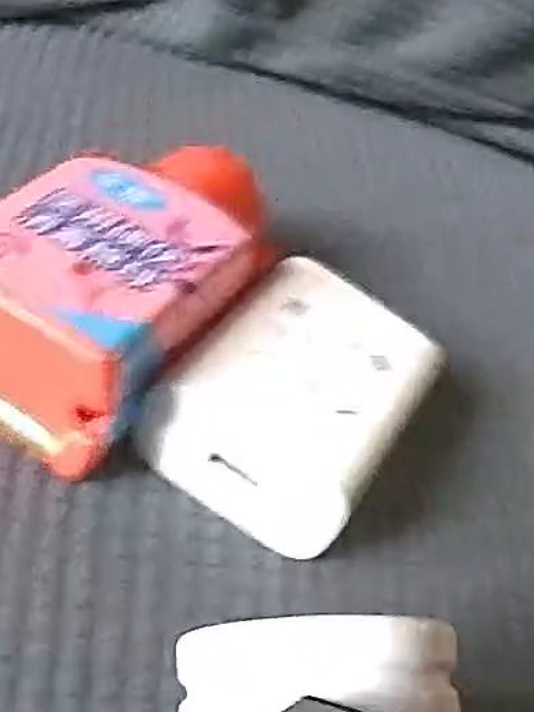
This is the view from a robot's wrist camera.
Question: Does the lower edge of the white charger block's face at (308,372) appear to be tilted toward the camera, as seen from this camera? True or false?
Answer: true

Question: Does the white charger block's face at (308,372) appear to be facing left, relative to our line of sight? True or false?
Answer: false

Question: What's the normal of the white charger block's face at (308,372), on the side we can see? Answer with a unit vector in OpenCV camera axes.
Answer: [0.32, -0.65, -0.69]

